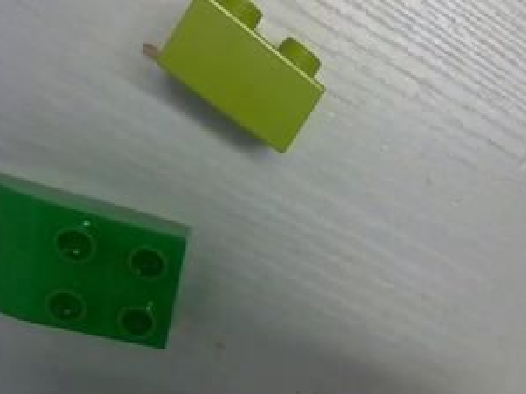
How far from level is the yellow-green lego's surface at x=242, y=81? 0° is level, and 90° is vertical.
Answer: 2 deg.
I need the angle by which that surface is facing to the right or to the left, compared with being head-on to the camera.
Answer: 2 deg right.
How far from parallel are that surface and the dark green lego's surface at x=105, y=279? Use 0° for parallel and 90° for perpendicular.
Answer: 4 deg.
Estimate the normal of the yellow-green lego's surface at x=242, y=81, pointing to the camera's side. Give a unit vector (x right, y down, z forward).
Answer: (0.05, 0.16, -0.99)
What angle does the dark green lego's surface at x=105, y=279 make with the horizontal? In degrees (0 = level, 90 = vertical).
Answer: 3 deg.
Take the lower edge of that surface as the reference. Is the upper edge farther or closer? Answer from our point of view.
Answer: Closer.
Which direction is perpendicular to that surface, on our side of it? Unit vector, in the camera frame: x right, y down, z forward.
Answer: (0.04, 0.10, -0.99)
